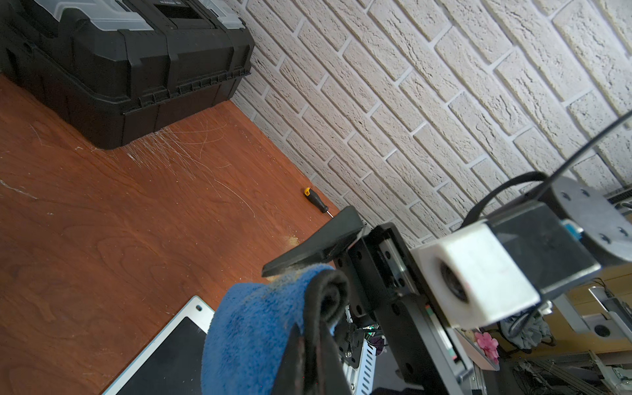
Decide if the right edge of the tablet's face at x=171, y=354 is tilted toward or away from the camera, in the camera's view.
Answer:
Away from the camera
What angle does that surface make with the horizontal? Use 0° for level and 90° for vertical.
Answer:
1 deg
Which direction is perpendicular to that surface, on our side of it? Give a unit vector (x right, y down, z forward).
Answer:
x=0.59, y=-0.52, z=-0.62
